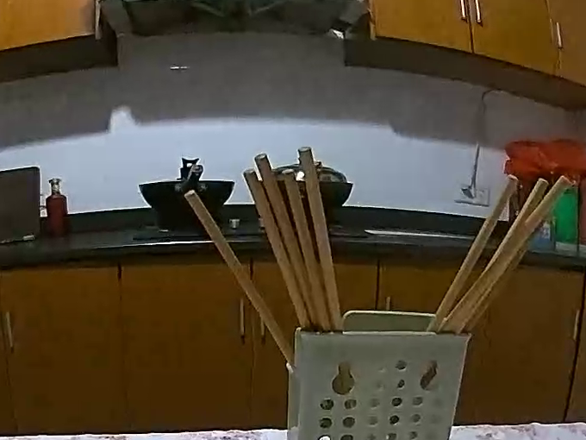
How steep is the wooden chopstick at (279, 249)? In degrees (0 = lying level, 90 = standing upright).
60 deg
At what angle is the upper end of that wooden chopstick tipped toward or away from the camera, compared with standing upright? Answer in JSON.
{"direction": "toward", "degrees": 24}
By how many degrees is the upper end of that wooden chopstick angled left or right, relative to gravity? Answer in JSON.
{"direction": "left", "degrees": 20}
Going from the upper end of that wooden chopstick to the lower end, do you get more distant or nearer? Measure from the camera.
more distant
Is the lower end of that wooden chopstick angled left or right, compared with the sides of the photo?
right
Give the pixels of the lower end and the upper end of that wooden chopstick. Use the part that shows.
(308, 329) and (248, 170)
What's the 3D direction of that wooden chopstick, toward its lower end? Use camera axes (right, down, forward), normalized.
(0.29, 0.87, 0.40)
